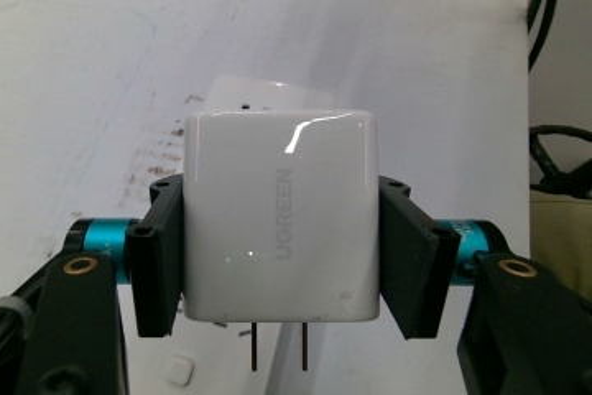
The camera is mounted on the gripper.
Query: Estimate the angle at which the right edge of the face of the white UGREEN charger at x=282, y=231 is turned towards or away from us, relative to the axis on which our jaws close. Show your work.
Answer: Normal (right, down, forward): x=0.10, y=0.06, z=-0.99
Line between the fingertips: x=0.99, y=0.00, z=0.15
Result: 3° towards us
